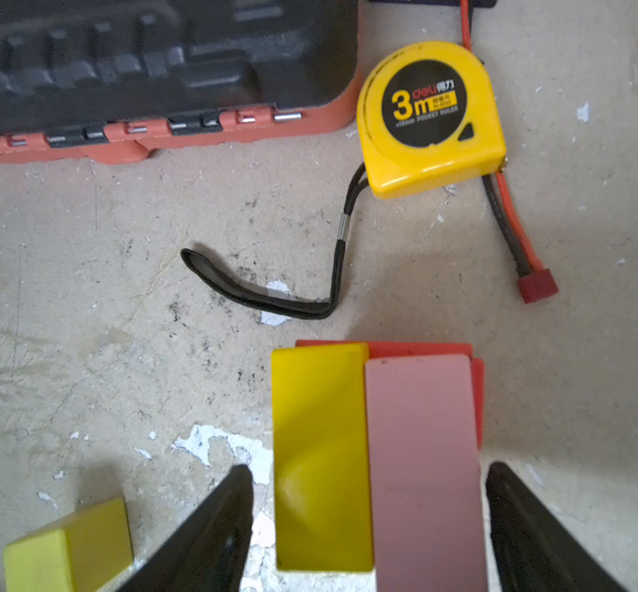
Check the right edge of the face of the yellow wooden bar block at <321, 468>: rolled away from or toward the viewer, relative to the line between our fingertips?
Toward the viewer
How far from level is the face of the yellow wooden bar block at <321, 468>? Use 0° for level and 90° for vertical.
1 degree
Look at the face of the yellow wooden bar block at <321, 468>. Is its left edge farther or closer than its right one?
Farther
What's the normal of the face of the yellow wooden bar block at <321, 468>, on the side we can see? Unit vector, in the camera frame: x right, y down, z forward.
x=-0.31, y=-0.15, z=-0.94
